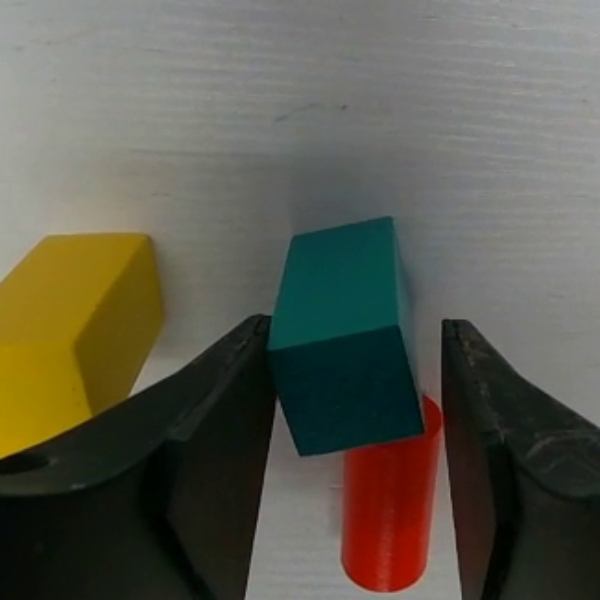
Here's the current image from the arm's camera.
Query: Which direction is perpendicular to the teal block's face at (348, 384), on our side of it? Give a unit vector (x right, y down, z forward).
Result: x=-0.04, y=0.42, z=-0.91
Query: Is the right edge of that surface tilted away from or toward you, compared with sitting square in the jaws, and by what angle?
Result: 4 degrees away.
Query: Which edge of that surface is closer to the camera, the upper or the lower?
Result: Upper.
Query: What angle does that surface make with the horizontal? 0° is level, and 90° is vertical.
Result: 5 degrees.
